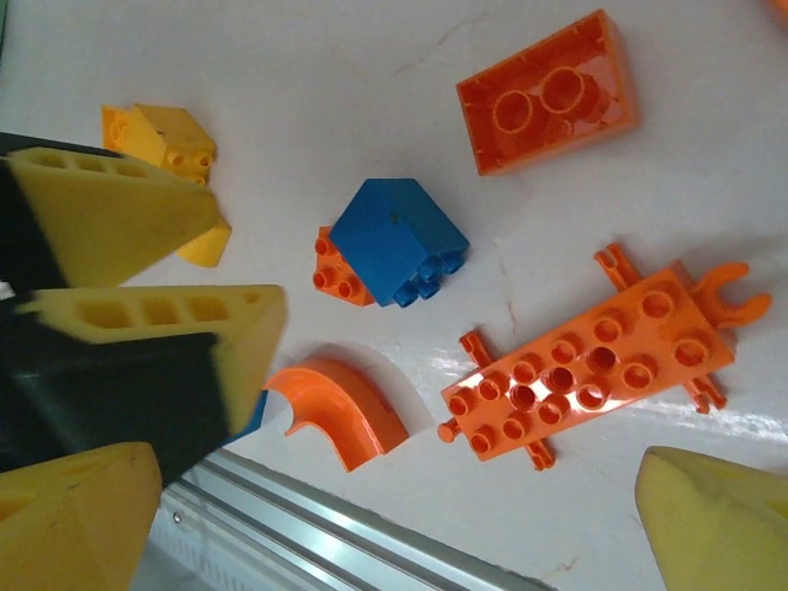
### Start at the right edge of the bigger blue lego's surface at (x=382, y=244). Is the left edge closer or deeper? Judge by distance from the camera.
deeper

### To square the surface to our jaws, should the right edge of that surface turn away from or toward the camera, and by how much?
turn it away from the camera by 36 degrees

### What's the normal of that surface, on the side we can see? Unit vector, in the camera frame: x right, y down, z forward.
x=-0.59, y=0.19, z=-0.78

